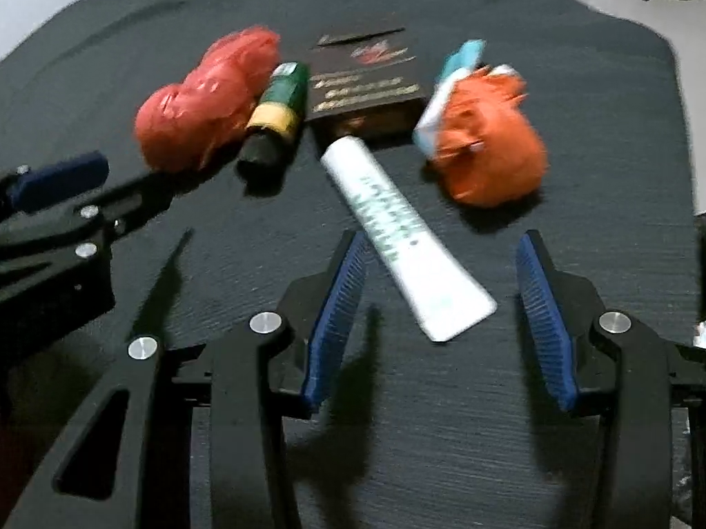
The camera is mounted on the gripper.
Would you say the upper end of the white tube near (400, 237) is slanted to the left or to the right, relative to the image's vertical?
left
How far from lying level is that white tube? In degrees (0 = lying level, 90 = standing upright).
6 degrees
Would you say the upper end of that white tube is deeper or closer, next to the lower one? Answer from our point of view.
deeper
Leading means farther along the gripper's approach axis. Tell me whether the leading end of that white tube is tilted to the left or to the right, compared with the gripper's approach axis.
left
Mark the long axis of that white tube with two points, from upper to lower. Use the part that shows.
(336, 140) and (467, 330)
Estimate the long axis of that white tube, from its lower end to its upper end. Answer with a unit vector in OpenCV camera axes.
x=-0.44, y=-0.77, z=0.45
